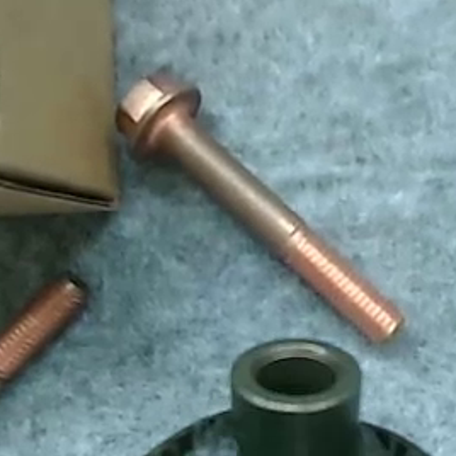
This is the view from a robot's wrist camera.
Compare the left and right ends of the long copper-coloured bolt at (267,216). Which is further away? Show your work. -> Ends: right (394,333); left (130,90)
Axis, left to right (right, down, forward): (0.72, 0.67, -0.19)
Result: Left
